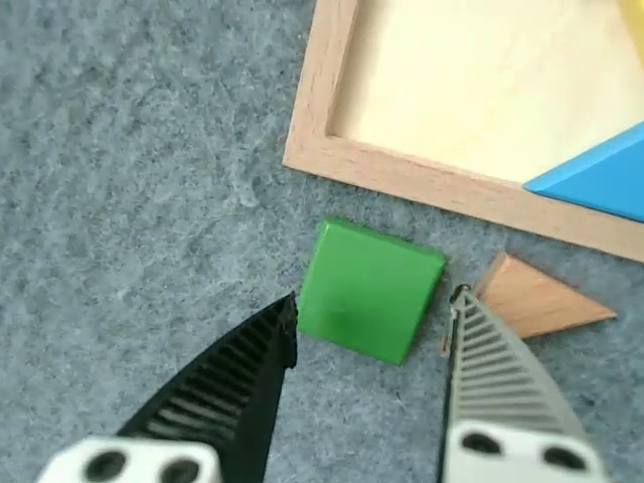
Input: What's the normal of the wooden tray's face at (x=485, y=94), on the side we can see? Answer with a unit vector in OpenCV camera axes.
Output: [-0.13, 0.30, -0.95]
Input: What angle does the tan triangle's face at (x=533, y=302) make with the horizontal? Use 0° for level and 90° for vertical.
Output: 5 degrees
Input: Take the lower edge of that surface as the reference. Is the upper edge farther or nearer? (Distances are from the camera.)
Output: nearer
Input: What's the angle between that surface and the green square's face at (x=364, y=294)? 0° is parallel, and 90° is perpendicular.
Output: 2 degrees
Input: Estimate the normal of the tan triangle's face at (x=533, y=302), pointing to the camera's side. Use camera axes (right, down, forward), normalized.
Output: [-0.10, 0.24, -0.96]
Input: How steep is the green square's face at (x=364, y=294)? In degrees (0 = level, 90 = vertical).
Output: 3 degrees
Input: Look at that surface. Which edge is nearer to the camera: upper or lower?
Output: the upper edge
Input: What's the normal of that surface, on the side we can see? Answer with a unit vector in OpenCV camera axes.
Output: [-0.13, 0.27, -0.95]
